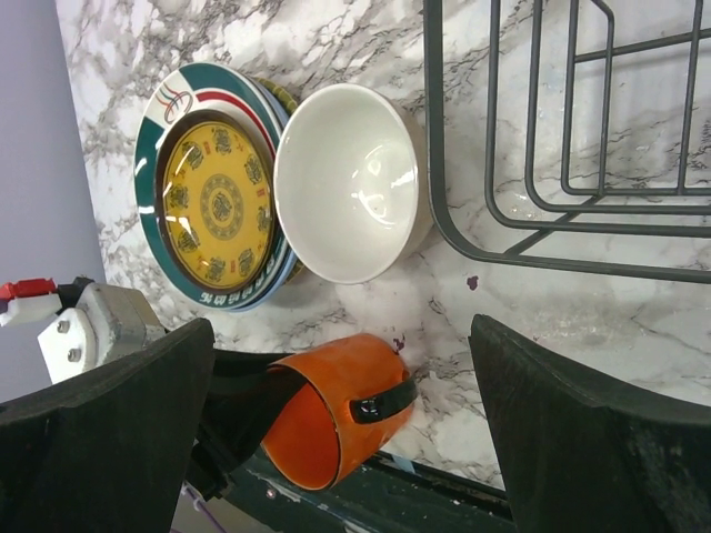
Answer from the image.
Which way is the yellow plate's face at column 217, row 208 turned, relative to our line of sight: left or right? left
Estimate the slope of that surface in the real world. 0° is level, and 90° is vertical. 8 degrees
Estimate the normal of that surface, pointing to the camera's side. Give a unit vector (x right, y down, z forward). [-0.56, 0.16, -0.82]
